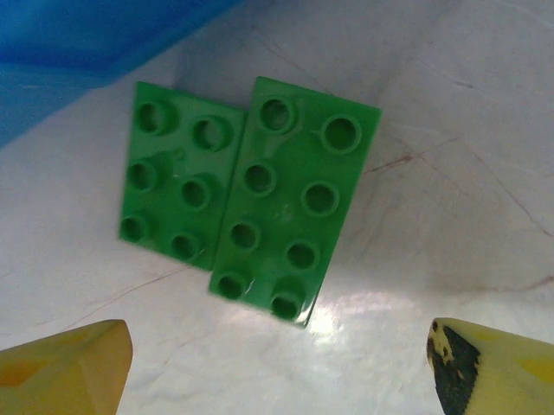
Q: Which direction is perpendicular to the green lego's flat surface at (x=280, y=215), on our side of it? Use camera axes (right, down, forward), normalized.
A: [-0.19, 0.25, -0.95]
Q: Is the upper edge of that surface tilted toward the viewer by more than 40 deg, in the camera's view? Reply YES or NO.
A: NO
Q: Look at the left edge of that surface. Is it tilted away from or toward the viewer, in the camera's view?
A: Away from the viewer.
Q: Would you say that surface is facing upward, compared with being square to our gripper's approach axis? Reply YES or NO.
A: YES
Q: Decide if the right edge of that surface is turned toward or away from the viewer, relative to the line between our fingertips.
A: Toward the viewer.
